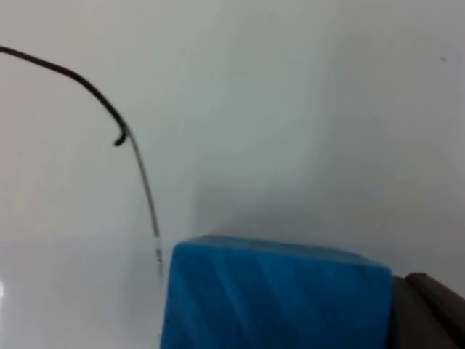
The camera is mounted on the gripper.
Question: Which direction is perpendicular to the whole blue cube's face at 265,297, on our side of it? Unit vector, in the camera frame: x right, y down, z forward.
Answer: [-0.09, -0.18, -0.98]

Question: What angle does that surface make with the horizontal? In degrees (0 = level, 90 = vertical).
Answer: 5°.

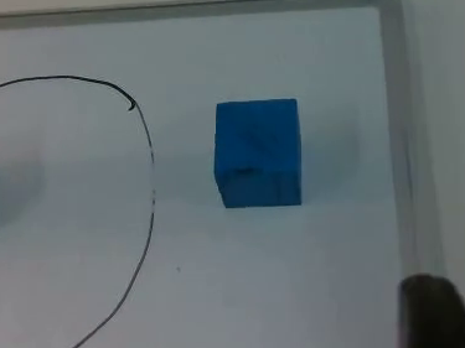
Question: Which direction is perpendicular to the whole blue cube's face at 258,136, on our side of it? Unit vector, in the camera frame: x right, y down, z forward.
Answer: [-0.14, -0.42, -0.90]

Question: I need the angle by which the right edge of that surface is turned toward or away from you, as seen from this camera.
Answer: 7° toward me.

